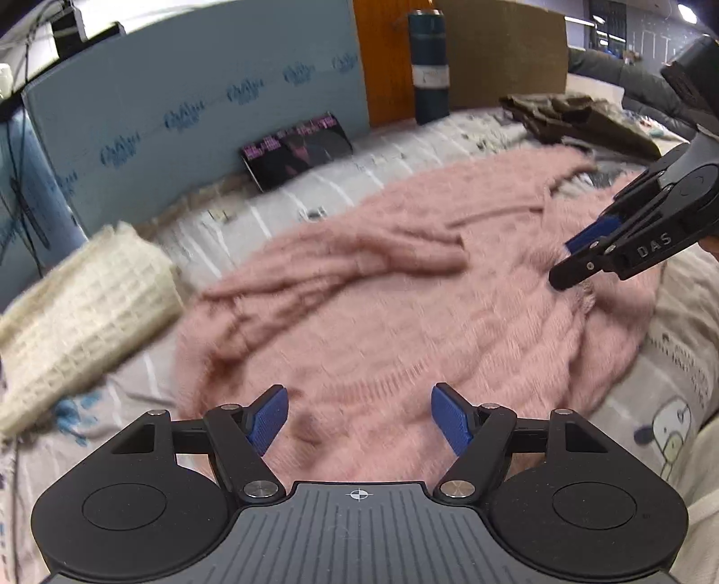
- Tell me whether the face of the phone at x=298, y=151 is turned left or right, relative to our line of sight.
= right
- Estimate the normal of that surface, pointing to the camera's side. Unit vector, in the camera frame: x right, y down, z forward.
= x=0.49, y=-0.03, z=-0.87
